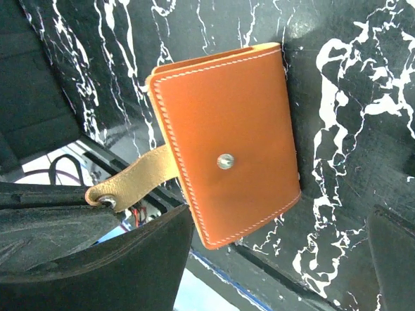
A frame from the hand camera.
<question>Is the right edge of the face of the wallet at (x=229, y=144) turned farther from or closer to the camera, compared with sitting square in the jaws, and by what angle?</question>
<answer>36 deg farther from the camera.</answer>
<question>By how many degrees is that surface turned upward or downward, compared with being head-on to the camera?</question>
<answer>18 deg downward.</answer>
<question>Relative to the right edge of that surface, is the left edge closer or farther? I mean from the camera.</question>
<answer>Closer.</answer>
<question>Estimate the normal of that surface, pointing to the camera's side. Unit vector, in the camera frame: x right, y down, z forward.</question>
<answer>(0.40, 0.30, -0.87)</answer>
